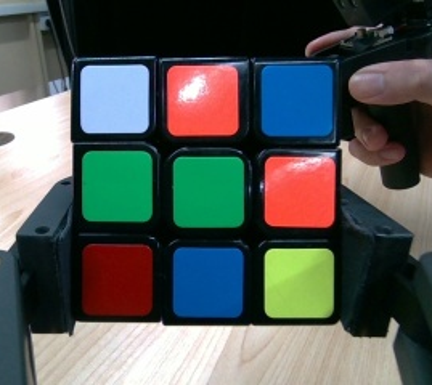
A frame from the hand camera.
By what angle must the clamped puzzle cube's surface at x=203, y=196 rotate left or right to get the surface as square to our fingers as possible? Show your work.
Normal (right, down, forward): [0.12, 0.05, -0.99]
Fingers: [-0.15, -0.30, 0.94]
Result: turn it 2 deg right

